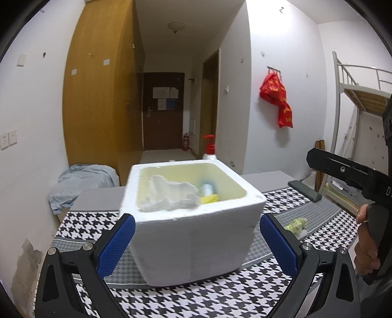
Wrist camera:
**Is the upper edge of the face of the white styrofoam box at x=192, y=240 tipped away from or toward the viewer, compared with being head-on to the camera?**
toward

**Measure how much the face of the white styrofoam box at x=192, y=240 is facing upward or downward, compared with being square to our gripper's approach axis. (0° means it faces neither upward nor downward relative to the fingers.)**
down by 7°

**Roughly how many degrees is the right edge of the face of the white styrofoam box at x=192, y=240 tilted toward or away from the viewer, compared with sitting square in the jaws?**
away by 16°

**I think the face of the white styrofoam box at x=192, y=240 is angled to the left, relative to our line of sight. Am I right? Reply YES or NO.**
NO

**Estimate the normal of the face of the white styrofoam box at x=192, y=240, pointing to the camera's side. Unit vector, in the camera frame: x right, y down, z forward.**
(0.29, 0.29, -0.91)

